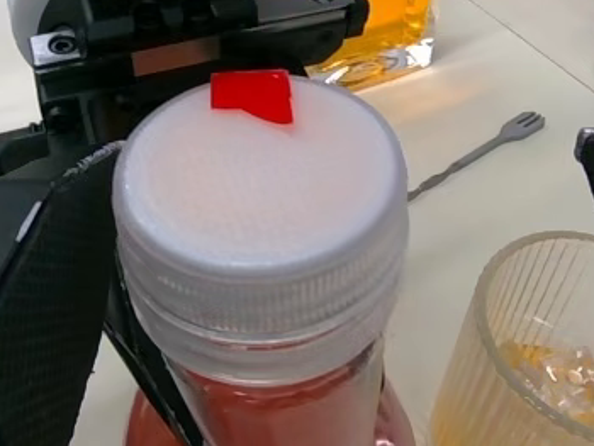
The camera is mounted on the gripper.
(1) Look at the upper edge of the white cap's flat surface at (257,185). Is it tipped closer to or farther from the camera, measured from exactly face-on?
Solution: Farther
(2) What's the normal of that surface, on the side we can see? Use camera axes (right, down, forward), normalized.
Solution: x=0.02, y=-0.67, z=-0.74
